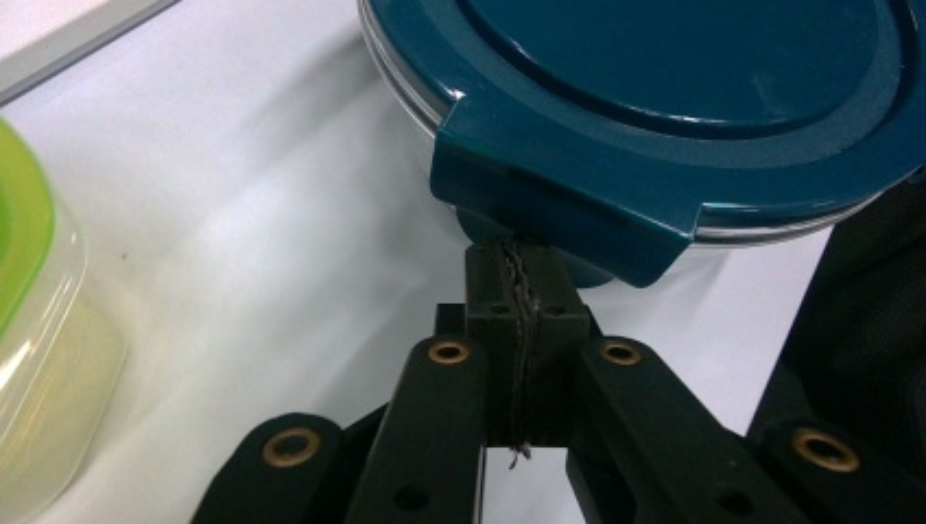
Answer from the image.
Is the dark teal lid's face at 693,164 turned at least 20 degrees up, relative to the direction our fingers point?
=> yes
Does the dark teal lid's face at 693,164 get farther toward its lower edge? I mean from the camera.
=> no
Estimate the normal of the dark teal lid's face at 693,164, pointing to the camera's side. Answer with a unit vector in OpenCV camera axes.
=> (0.05, -0.36, -0.93)
